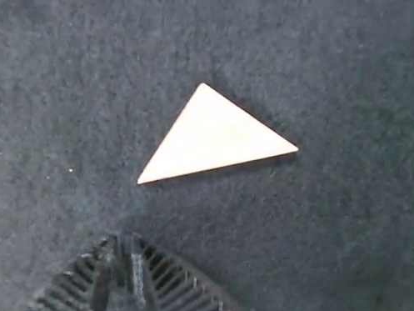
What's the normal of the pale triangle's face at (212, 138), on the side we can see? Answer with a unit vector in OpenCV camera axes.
x=0.12, y=0.08, z=-0.99
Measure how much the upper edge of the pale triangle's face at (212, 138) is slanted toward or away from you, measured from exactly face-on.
2° toward
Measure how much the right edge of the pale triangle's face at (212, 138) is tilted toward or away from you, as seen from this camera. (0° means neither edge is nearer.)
8° away
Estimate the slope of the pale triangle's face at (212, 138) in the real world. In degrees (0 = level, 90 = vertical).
1°
